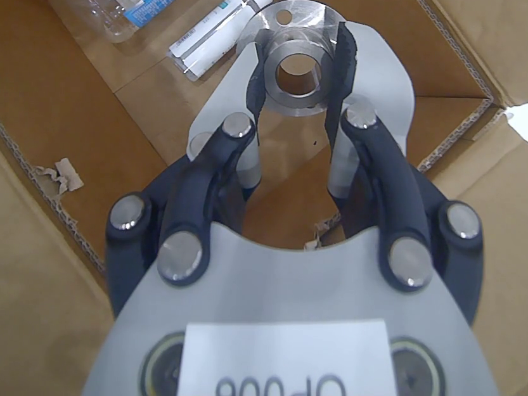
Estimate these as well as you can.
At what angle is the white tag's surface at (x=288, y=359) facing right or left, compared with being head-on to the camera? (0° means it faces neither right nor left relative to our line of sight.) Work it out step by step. Normal (right, down, forward): (-0.11, -0.48, -0.87)
Result: Left by 3 degrees
